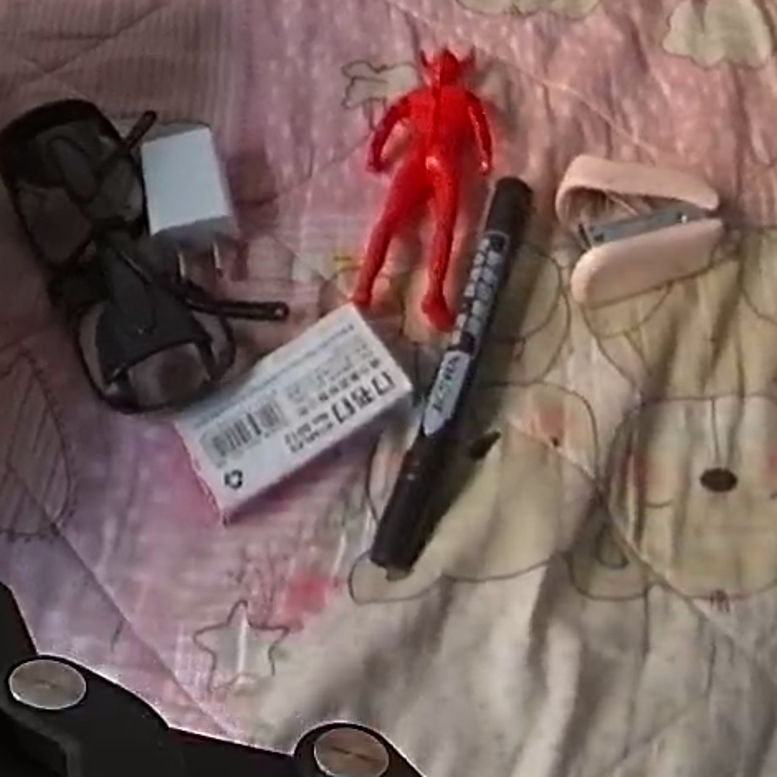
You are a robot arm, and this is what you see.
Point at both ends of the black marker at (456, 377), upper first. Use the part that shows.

(510, 177) and (385, 572)

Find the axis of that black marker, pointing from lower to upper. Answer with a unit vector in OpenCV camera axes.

(0.32, -0.86, 0.39)

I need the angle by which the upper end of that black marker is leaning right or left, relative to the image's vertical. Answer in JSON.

{"direction": "right", "degrees": 18}

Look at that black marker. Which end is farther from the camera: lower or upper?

The upper end

